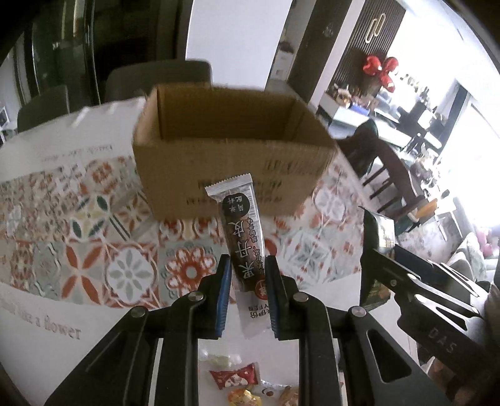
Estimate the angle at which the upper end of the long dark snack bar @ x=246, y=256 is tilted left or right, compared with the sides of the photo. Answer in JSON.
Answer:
{"direction": "left", "degrees": 9}
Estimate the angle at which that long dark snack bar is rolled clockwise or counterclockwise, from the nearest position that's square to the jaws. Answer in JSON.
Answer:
{"direction": "counterclockwise", "degrees": 9}
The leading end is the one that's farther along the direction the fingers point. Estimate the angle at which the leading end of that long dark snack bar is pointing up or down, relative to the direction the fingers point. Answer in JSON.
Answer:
{"direction": "up", "degrees": 74}
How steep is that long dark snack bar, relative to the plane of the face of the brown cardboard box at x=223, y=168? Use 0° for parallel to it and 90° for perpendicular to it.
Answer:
63°
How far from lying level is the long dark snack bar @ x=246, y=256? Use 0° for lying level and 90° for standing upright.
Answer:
29°
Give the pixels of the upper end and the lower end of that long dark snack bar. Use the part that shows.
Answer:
x=234, y=175 and x=259, y=335
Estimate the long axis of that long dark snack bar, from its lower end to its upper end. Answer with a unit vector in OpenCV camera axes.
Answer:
[-0.15, -0.99, 0.06]
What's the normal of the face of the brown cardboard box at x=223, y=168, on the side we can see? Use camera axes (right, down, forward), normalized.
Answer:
[0.17, 0.84, -0.51]
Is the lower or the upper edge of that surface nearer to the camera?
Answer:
upper
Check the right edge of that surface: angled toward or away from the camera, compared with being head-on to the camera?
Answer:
away
